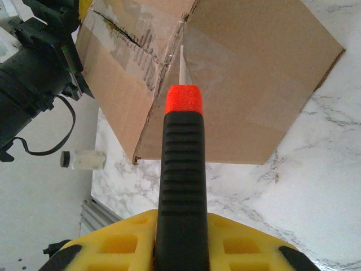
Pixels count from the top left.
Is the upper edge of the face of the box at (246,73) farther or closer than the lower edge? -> Closer.
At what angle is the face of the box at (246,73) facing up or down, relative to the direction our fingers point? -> Down by 17°.
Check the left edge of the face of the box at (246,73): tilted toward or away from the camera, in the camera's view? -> Toward.
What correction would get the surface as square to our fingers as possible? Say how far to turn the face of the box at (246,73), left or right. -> Turn it left by 29°.
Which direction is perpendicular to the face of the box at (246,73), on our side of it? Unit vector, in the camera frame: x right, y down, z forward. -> [0.47, 0.58, -0.67]
